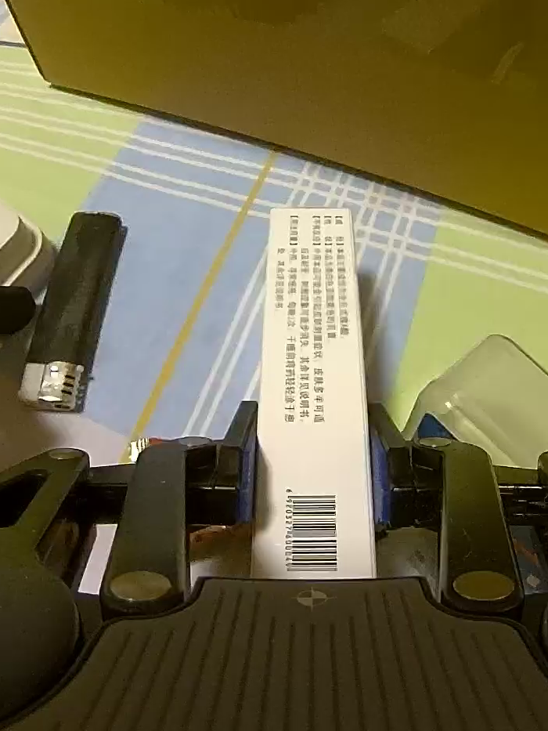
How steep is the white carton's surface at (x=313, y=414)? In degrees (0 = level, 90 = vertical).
12 degrees
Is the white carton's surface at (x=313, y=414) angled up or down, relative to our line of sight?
Up
